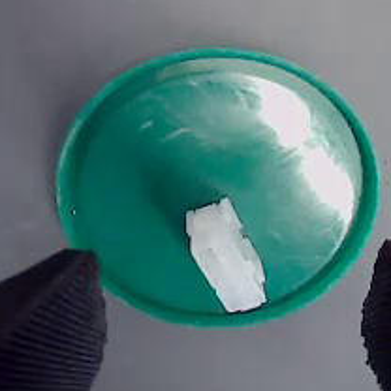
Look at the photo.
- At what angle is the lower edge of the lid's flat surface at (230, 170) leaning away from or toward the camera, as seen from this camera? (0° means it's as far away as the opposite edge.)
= away by 16 deg
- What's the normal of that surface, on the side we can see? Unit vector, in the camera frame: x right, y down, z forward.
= x=-0.02, y=0.33, z=-0.94
